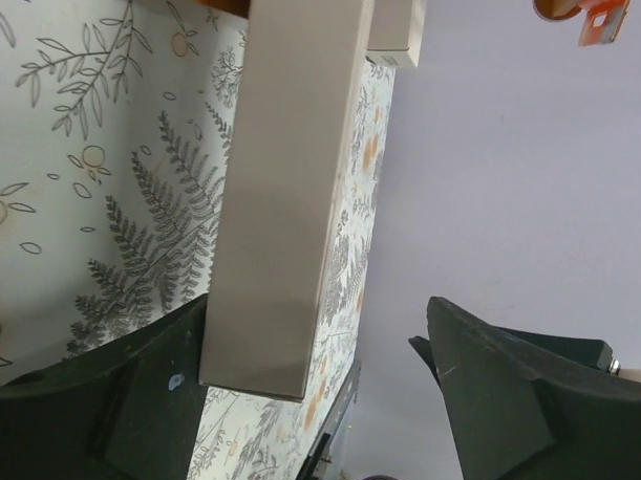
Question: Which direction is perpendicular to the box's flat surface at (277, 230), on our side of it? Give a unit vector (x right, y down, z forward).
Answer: x=-0.04, y=0.04, z=-1.00

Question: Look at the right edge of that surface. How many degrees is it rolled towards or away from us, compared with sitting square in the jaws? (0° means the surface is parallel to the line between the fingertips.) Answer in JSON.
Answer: {"direction": "towards", "degrees": 1}

